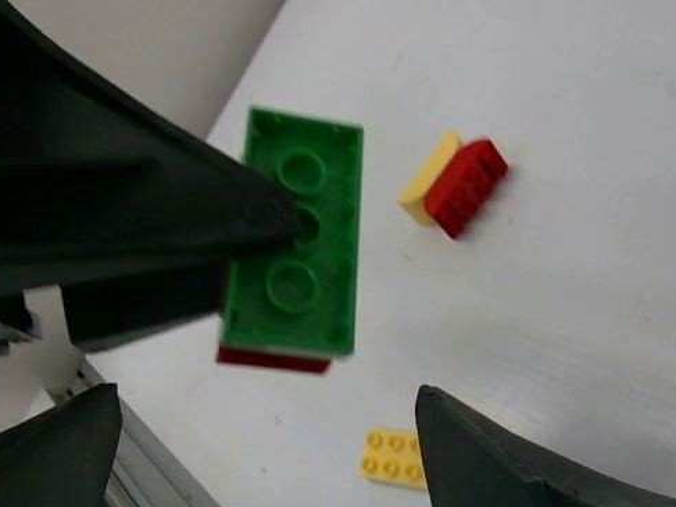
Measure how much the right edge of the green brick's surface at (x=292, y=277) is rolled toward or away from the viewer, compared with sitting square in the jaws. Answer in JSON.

{"direction": "away", "degrees": 7}

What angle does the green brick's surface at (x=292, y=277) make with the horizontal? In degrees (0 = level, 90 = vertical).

51 degrees

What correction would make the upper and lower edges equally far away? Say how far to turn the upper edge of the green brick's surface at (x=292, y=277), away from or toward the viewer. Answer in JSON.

{"turn": "toward", "degrees": 18}

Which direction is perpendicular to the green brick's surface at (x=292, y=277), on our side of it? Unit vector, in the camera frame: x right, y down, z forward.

x=0.19, y=-0.35, z=-0.92

